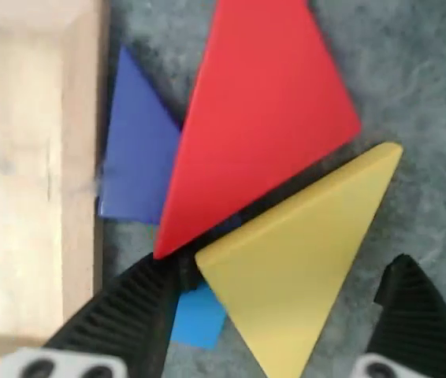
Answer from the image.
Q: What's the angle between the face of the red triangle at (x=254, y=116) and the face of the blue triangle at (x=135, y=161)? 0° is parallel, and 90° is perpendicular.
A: 7°
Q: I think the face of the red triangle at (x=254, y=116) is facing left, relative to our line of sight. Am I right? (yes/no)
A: no
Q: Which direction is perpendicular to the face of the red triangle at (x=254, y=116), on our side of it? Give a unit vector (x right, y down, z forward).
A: [0.17, 0.29, -0.94]
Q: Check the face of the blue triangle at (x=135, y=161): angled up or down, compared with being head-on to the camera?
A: down
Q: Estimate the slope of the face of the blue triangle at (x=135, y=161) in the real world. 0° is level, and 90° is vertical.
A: 2°
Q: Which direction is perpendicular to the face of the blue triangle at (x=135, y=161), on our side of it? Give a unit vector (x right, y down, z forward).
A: [0.07, 0.24, -0.97]
